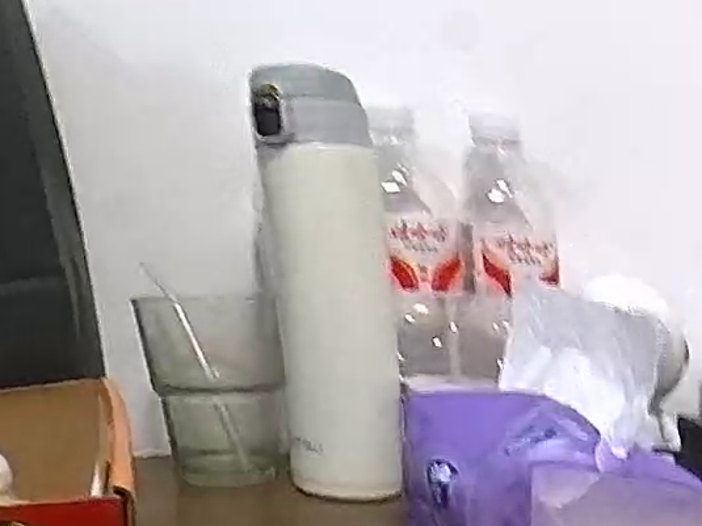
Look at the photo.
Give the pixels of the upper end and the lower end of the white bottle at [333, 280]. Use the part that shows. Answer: [301, 65] and [345, 498]
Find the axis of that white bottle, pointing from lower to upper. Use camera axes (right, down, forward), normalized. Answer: (-0.03, -1.00, -0.06)
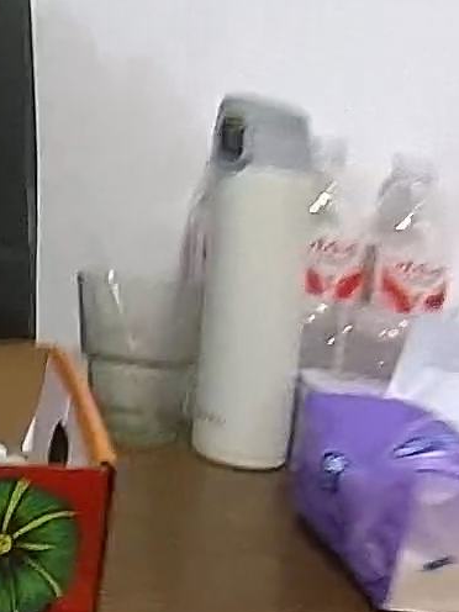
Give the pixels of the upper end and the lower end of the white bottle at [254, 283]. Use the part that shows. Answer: [264, 100] and [233, 466]
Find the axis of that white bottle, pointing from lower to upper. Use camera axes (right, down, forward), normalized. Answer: (0.12, -0.98, -0.15)
